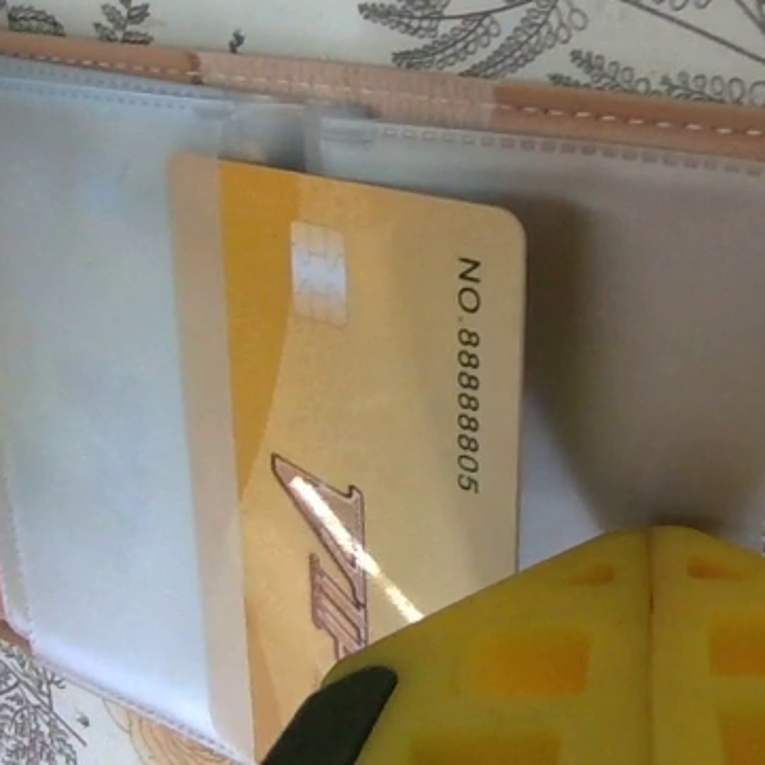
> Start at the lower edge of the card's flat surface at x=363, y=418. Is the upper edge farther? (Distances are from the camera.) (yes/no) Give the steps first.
Normal (right, down, forward): [-0.61, 0.30, -0.73]
Result: no
